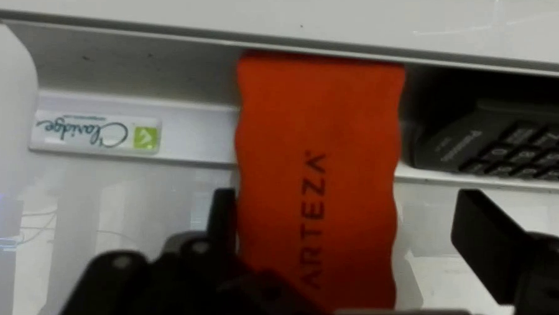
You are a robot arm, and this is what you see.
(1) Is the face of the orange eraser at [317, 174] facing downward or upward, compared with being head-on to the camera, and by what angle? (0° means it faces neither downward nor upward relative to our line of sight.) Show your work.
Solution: Normal (right, down, forward): (0.10, 0.01, -1.00)
Result: downward by 3°
